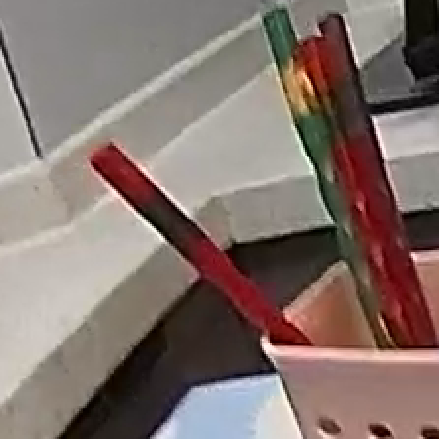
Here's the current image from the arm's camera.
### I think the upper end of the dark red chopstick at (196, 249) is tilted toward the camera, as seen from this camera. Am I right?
yes

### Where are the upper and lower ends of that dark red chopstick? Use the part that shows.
(96, 146) and (298, 351)

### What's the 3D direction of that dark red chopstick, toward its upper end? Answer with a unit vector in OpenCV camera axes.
[-0.67, -0.69, -0.28]

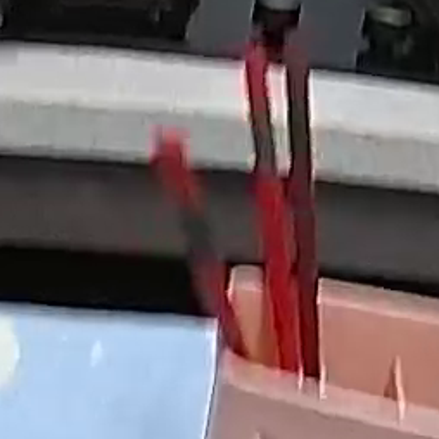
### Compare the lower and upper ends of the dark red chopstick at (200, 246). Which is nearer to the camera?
upper

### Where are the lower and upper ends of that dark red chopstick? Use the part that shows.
(236, 362) and (164, 129)

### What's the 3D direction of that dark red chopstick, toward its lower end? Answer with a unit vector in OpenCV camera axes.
[0.21, 0.75, 0.63]

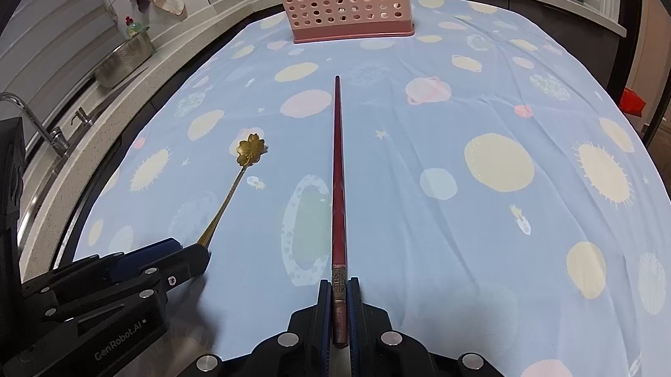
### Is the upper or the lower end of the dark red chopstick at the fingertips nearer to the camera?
lower

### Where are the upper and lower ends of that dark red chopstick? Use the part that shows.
(337, 75) and (340, 347)

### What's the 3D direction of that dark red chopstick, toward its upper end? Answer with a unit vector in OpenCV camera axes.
[0.00, -0.76, 0.65]

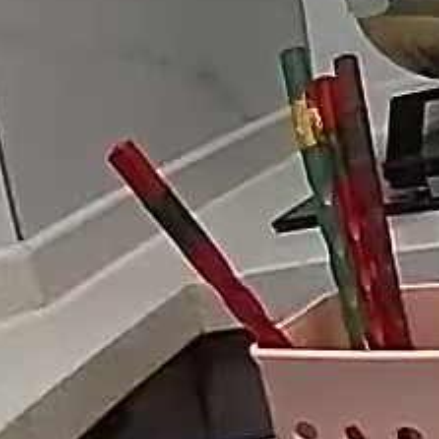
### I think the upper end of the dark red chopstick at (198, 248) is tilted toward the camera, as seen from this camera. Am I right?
yes

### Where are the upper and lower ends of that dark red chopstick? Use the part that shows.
(116, 144) and (282, 353)

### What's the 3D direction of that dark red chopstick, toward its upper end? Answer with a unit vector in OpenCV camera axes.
[-0.60, -0.76, -0.24]

